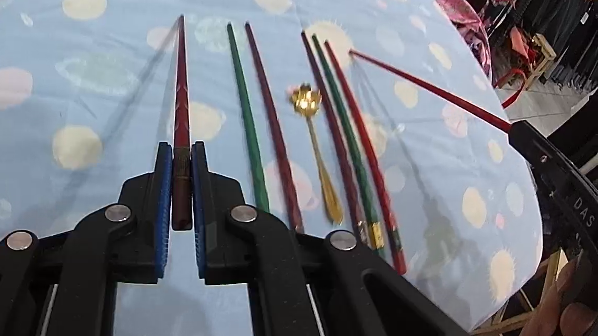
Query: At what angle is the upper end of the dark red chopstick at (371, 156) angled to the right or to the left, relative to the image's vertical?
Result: 18° to the left
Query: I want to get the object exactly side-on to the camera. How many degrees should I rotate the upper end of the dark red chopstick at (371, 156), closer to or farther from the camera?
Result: turn it 20° closer to the camera
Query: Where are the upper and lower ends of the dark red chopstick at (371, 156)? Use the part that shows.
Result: (325, 41) and (401, 274)
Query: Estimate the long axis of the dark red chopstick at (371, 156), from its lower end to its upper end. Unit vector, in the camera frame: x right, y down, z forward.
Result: x=-0.23, y=-0.91, z=0.33
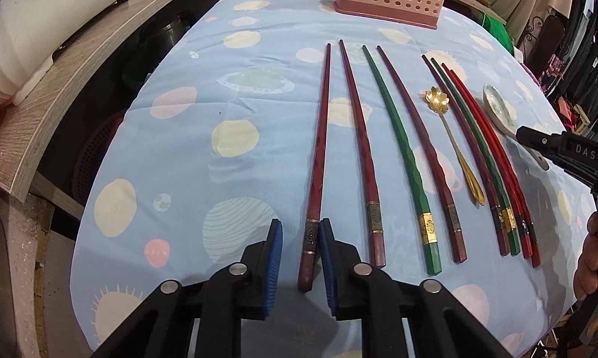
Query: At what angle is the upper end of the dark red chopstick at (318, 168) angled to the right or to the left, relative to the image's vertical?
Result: 6° to the right
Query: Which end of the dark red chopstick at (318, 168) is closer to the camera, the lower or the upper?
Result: the lower end
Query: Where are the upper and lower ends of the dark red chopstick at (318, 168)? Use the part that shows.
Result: (328, 43) and (303, 292)
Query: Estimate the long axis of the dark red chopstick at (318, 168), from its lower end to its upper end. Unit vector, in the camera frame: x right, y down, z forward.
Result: x=0.13, y=-0.87, z=0.47
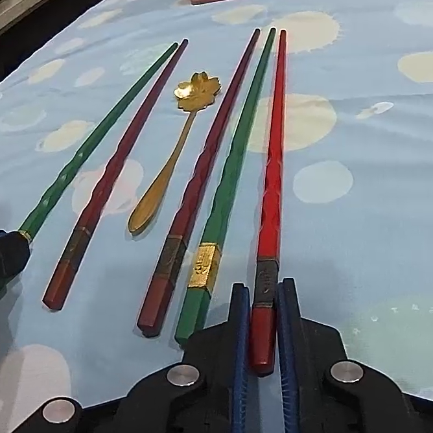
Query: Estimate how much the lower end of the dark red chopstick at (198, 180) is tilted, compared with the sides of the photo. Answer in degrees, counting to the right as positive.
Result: -20
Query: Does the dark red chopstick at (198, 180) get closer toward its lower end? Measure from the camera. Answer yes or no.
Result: yes
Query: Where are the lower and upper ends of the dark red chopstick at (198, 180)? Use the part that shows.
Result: (145, 335) and (258, 28)
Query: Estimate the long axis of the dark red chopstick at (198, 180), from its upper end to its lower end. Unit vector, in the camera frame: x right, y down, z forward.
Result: x=-0.22, y=0.74, z=-0.63
